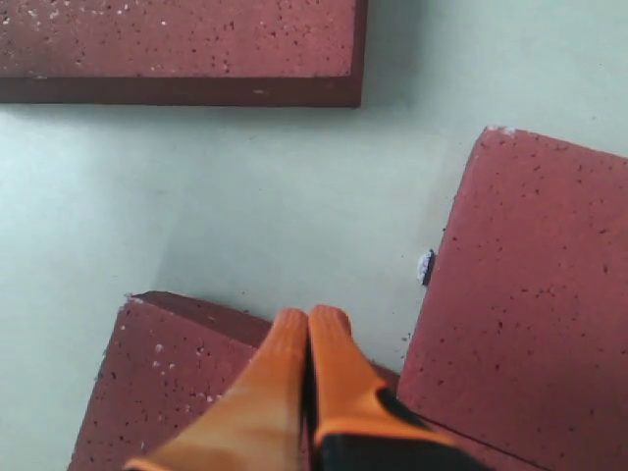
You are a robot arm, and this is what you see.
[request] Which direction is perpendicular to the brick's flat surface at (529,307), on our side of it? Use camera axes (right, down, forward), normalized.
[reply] x=-0.20, y=0.00, z=-0.98
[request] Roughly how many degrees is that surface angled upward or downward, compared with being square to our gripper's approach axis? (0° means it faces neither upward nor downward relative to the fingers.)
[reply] 23 degrees upward.
